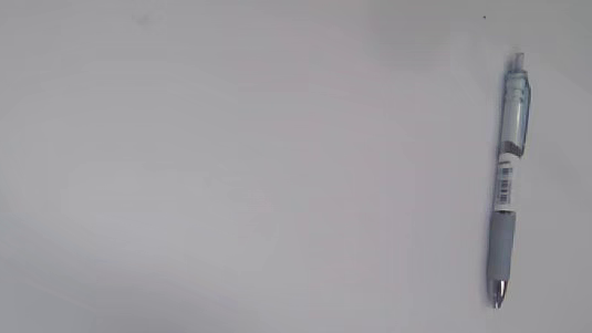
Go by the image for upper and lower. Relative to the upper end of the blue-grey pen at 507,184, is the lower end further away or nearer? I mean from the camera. Nearer.
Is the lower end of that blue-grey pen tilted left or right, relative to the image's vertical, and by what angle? 7 degrees left.
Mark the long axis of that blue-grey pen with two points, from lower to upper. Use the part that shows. 493,307 and 522,53
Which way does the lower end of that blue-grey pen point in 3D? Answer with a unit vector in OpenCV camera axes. [-0.13, 0.97, -0.23]
